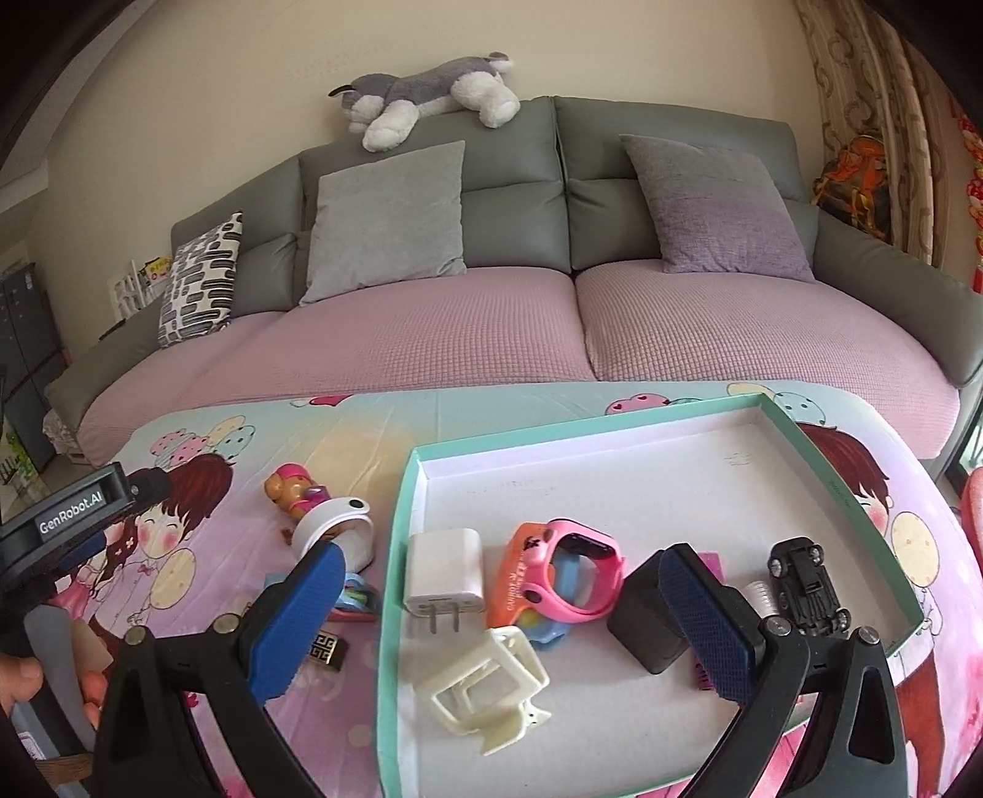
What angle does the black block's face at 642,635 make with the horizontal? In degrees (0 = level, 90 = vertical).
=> 87 degrees
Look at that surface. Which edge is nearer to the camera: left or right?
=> right
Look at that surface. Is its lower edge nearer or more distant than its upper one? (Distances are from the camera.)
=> more distant
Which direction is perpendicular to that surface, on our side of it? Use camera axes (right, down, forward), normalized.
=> [-0.80, 0.38, -0.47]
